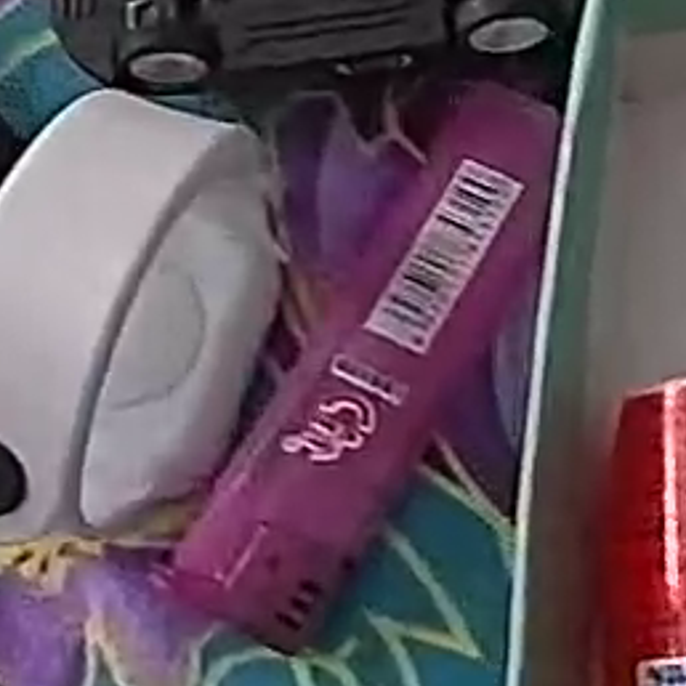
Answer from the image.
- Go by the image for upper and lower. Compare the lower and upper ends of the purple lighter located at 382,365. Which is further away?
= Upper.
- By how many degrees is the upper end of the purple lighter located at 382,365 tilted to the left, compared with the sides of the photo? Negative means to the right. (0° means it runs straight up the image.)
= -31
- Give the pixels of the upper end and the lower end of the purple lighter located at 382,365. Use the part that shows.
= 534,101 and 220,621
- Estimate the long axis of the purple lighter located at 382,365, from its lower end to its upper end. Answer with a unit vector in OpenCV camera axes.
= [0.49, -0.85, 0.19]
